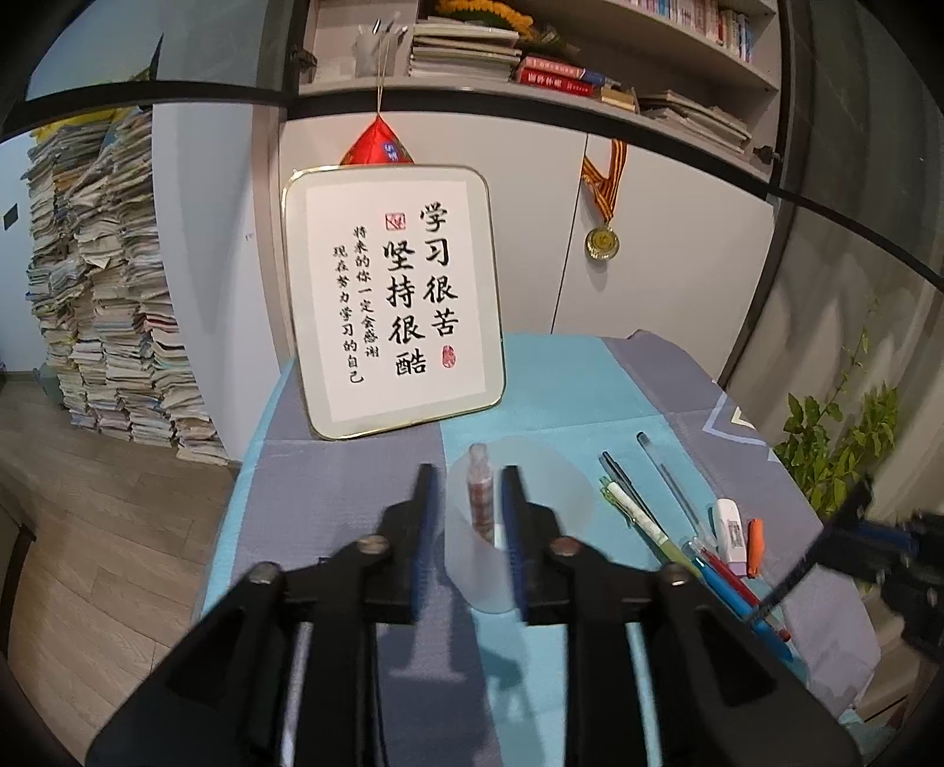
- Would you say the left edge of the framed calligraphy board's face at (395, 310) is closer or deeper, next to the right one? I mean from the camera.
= closer
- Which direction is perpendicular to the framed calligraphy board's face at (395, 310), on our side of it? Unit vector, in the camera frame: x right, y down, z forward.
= (0.40, 0.17, -0.90)
